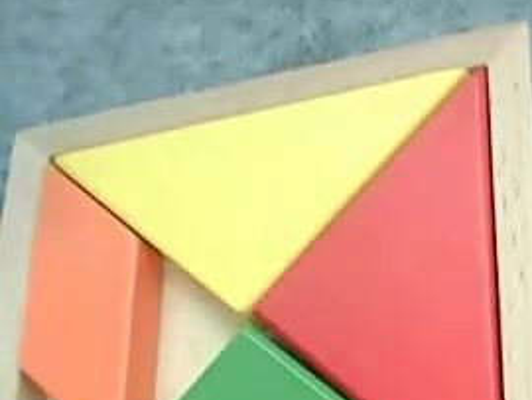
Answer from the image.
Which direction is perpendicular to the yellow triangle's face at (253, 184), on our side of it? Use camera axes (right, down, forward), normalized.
(-0.51, -0.52, -0.69)
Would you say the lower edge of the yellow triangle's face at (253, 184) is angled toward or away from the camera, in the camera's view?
Toward the camera
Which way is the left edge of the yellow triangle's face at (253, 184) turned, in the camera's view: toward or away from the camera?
Away from the camera
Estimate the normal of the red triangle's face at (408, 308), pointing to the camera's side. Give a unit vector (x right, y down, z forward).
(-0.49, -0.50, -0.71)
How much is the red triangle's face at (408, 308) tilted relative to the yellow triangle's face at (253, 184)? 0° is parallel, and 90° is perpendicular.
2°
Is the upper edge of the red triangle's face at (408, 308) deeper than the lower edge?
Yes
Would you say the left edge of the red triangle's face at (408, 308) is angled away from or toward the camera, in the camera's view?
Away from the camera
